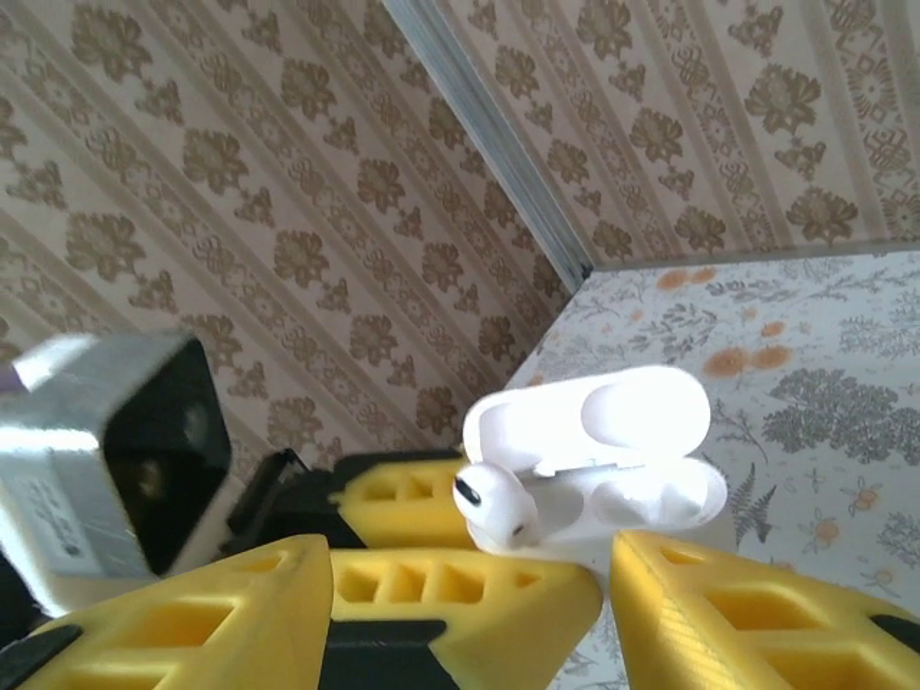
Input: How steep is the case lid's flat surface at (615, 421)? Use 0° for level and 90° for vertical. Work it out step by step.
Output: Normal (right, down, forward): [-0.32, -0.11, -0.94]
Up: [-0.56, -0.70, -0.43]
Result: 48 degrees
